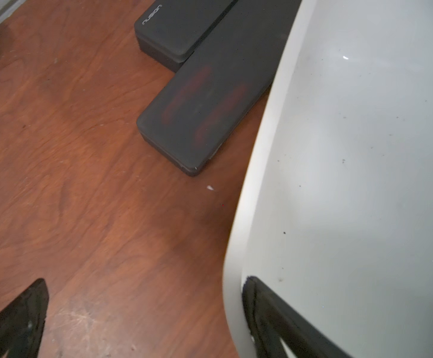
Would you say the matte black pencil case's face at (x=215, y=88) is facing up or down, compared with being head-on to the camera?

Up.

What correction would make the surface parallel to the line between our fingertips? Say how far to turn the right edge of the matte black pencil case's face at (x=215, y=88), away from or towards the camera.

Turn it away from the camera by 8 degrees.

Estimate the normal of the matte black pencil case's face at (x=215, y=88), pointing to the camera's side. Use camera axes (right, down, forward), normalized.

[0.18, -0.25, -0.95]

